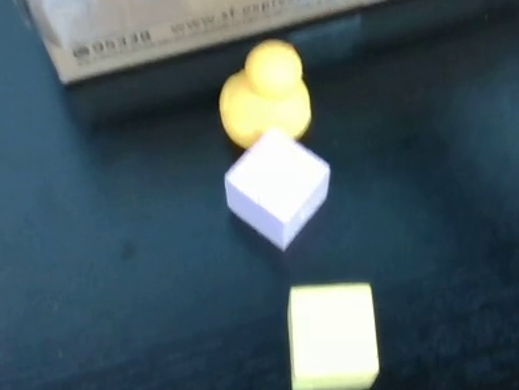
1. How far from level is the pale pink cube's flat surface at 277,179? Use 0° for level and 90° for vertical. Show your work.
Normal (right, down, forward): x=-0.03, y=-0.42, z=-0.91
Up: x=-0.02, y=-0.43, z=-0.90
Result: 1°.
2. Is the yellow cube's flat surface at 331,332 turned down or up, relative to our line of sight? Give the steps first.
Normal (right, down, forward): x=-0.05, y=-0.33, z=-0.94
Result: Up.
